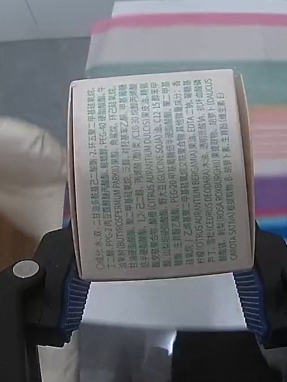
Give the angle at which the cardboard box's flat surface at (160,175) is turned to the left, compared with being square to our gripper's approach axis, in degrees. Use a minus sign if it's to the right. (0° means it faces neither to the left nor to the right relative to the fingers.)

2

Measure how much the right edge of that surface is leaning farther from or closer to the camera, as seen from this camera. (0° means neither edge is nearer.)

1 degree closer

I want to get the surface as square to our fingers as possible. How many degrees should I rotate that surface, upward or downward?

turn it 27 degrees down

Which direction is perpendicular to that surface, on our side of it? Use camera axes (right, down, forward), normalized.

[-0.06, 0.02, -1.00]

